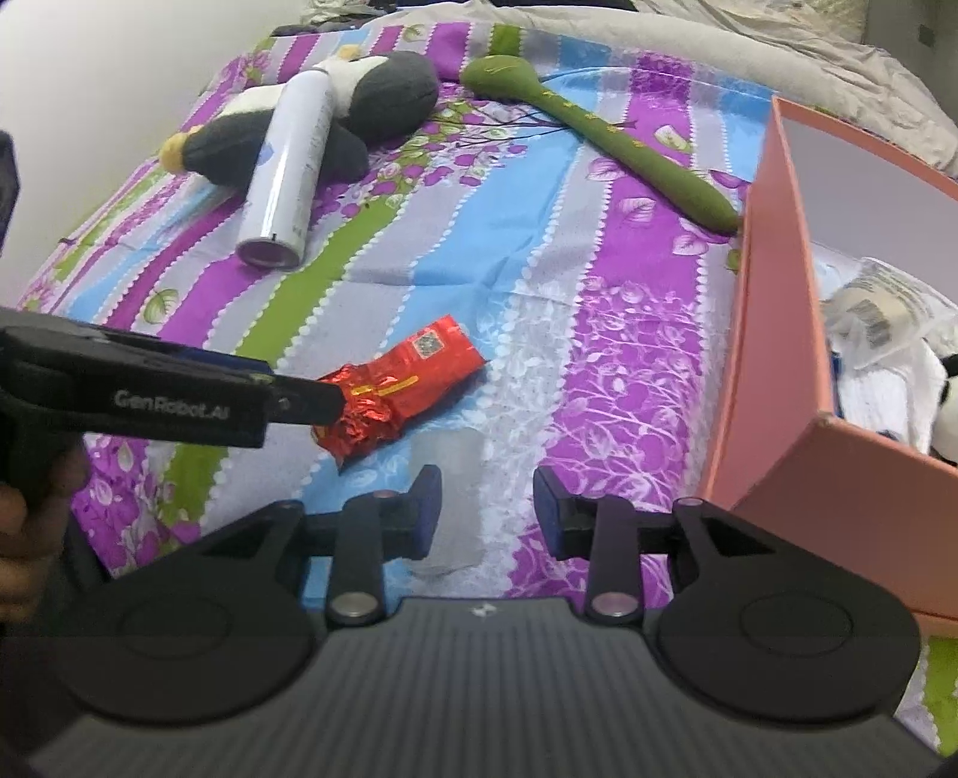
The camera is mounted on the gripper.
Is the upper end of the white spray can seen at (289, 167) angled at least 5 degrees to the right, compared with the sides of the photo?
Yes.
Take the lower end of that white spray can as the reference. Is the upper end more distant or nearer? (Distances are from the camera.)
More distant.
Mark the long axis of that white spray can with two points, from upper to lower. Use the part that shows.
(318, 69) and (268, 268)
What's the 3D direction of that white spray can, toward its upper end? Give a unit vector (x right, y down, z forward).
x=-0.02, y=-0.98, z=0.17
